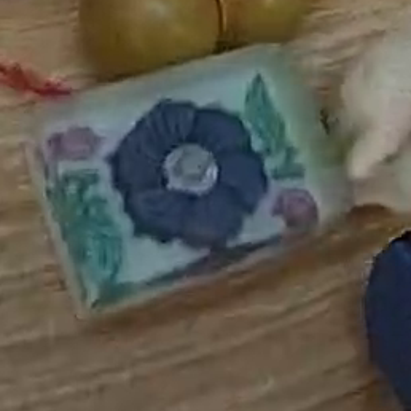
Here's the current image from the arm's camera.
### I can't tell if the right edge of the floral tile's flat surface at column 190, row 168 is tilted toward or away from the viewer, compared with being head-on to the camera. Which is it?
Away from the viewer

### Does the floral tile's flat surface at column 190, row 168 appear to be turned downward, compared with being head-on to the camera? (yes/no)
No

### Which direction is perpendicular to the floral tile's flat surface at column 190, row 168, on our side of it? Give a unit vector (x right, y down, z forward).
x=0.25, y=-0.20, z=-0.95

